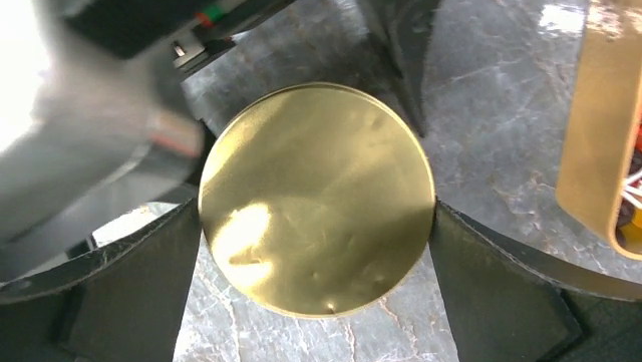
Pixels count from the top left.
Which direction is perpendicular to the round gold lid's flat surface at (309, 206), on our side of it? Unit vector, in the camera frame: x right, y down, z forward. x=-0.04, y=0.19, z=-0.98
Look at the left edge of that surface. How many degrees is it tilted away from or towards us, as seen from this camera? 4° away from us
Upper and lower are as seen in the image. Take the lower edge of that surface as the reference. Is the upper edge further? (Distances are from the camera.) Nope
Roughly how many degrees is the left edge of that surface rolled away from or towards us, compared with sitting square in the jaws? 3° away from us
